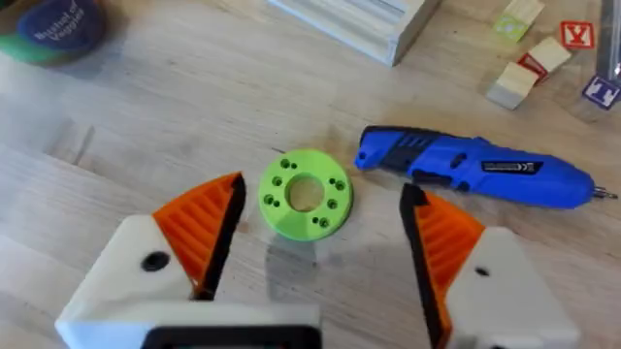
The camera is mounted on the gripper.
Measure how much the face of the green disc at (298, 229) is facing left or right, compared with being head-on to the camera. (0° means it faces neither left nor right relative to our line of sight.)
7° left
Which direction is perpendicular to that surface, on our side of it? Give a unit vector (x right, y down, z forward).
x=-0.09, y=-0.24, z=-0.97
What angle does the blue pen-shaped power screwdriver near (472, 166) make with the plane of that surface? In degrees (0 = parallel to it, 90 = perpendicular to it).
4°
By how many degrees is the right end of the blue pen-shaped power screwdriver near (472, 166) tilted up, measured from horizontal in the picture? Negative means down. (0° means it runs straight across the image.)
-13
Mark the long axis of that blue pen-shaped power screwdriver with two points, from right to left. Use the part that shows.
(617, 199) and (360, 140)
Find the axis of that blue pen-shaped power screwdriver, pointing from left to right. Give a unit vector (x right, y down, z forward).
x=0.94, y=0.25, z=-0.23
